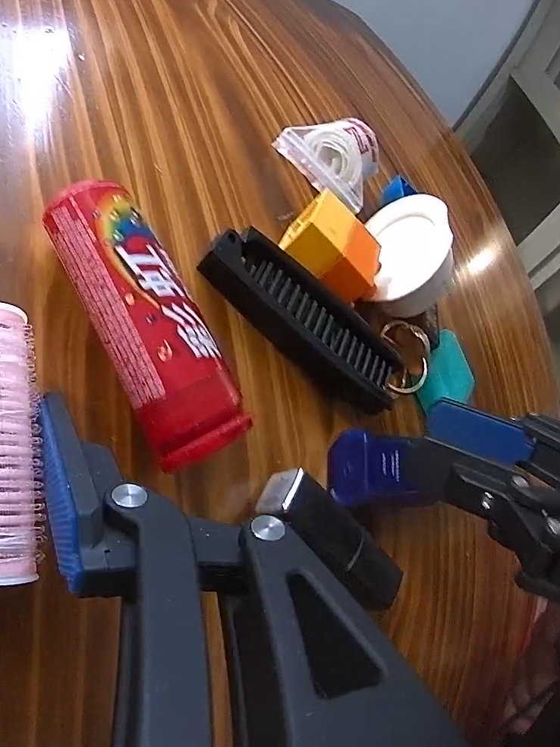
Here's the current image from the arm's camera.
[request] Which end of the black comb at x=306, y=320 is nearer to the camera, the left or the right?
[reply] Left.
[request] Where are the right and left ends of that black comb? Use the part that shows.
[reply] x=393, y=401 and x=212, y=244
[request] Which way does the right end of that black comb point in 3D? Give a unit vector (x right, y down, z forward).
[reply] (0.74, 0.59, 0.32)
